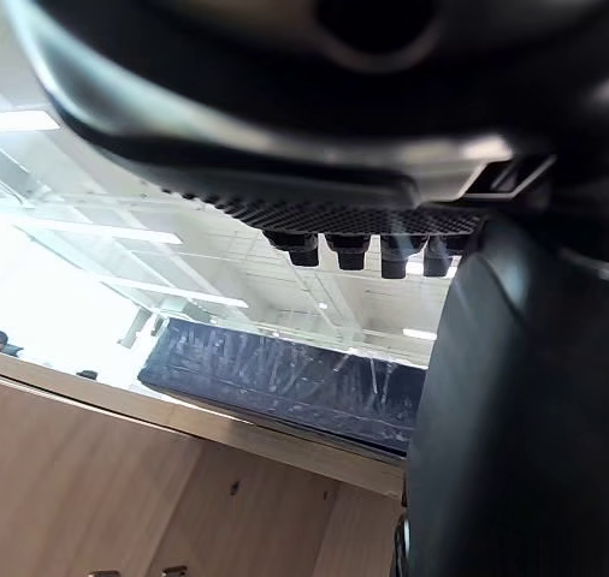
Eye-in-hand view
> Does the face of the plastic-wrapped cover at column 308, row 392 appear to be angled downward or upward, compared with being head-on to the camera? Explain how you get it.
Normal (right, down, forward): x=-0.19, y=-0.63, z=-0.75
Result: Upward
